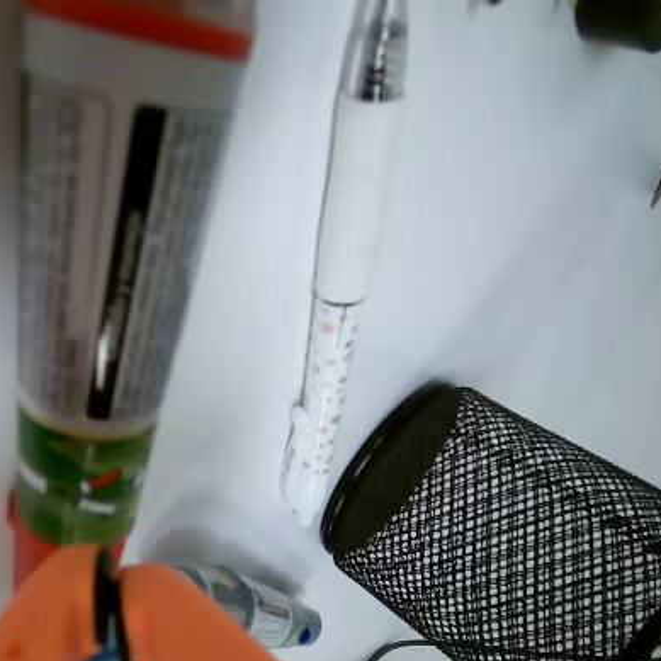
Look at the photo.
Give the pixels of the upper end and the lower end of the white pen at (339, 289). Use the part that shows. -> (388, 0) and (299, 523)
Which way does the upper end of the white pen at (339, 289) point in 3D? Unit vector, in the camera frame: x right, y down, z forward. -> [0.12, -0.82, -0.57]
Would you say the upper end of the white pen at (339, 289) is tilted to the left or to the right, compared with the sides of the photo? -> To the right
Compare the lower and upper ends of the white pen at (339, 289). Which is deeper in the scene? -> The lower end
